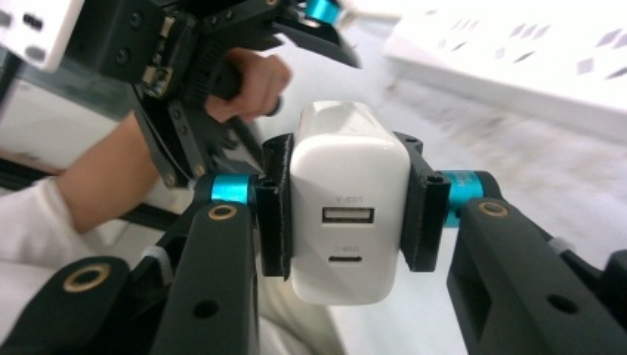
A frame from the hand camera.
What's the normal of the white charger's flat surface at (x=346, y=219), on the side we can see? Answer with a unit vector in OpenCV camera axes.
(-0.01, 0.34, -0.94)
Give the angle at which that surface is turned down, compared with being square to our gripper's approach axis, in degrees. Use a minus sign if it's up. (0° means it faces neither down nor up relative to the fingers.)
2
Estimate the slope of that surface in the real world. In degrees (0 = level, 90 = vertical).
63°
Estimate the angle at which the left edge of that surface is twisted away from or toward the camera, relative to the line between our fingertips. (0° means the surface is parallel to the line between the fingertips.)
1° away from the camera
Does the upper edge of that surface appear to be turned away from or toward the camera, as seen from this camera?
toward the camera
